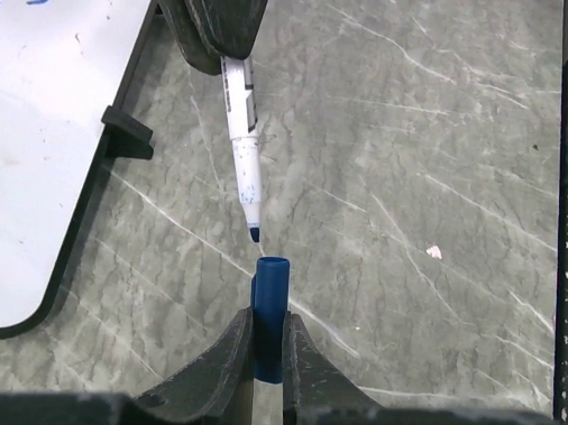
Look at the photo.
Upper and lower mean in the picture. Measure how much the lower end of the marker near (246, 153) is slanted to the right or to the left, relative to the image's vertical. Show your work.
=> Ends: lower (255, 241); upper (235, 56)
Result: 6° to the right
